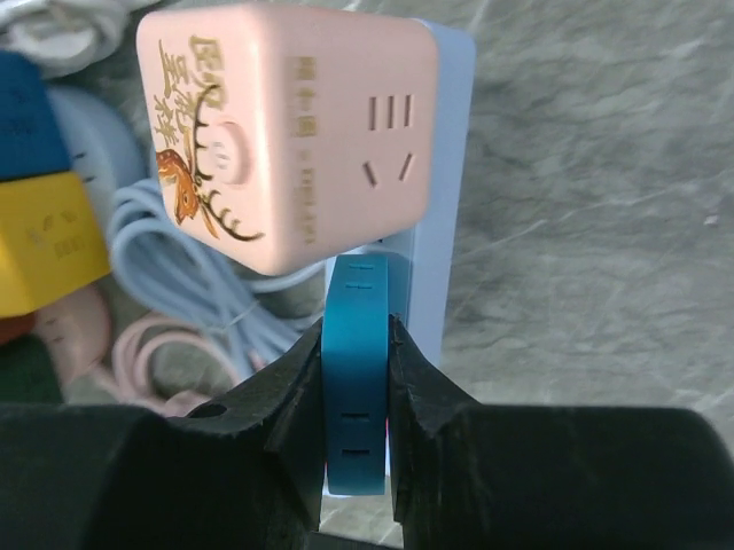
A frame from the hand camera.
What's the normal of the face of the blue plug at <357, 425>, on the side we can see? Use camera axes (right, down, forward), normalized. [-0.01, 0.23, -0.97]
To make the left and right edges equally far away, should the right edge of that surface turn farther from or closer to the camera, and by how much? turn it farther from the camera by 2 degrees
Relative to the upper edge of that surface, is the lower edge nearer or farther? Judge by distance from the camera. farther
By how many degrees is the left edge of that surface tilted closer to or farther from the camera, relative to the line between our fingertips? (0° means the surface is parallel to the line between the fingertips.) closer by 1 degree
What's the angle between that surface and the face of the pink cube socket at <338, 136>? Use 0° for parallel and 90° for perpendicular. 44 degrees
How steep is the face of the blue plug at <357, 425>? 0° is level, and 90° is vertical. 11 degrees
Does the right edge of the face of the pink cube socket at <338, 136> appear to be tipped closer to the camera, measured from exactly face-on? no
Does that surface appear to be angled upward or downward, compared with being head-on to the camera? down
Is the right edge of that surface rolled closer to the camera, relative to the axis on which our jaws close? no
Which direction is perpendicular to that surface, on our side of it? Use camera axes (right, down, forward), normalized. [0.66, 0.34, -0.67]
